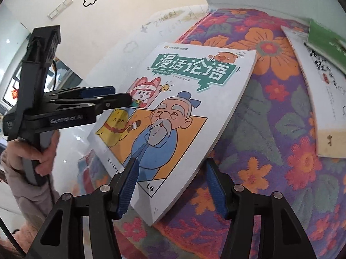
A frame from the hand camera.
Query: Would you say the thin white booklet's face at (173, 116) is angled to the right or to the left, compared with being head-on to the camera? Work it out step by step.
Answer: Normal (right, down, forward): (-0.42, -0.40, -0.81)
Result: left
